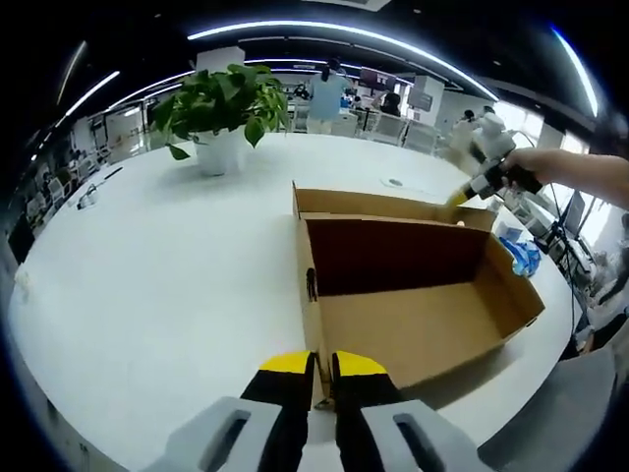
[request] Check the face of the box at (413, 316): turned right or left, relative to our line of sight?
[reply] right
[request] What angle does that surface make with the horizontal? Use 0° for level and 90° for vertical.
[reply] 1 degree
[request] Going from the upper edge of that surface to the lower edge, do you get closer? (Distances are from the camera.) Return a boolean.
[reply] true
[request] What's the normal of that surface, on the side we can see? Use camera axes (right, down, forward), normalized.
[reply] [0.09, -0.76, -0.64]
